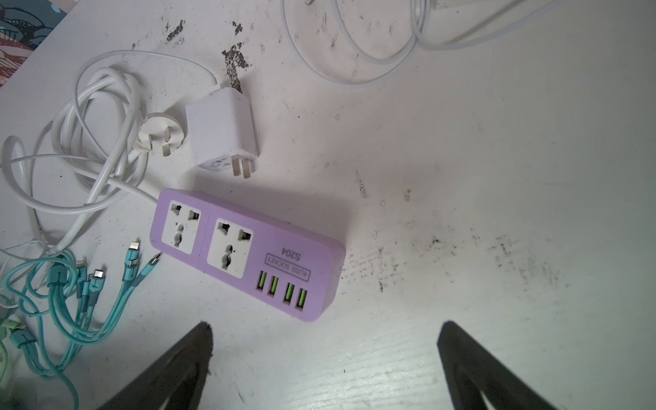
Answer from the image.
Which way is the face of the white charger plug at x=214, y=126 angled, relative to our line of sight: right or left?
left
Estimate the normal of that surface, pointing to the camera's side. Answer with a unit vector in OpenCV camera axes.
[-0.28, -0.04, -0.96]
